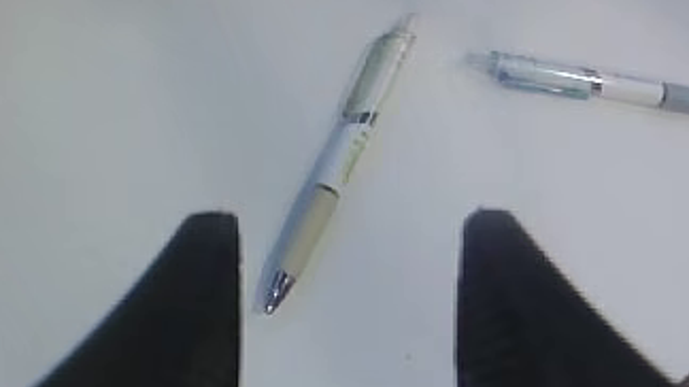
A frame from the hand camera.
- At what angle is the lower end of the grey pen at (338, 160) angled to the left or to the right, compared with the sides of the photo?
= Left by 25 degrees
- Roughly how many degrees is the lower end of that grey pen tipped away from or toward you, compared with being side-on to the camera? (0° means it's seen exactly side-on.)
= Toward by 21 degrees
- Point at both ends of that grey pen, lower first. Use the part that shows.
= (266, 313) and (408, 13)
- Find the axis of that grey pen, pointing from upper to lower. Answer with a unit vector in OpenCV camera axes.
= x=-0.40, y=0.86, z=-0.32
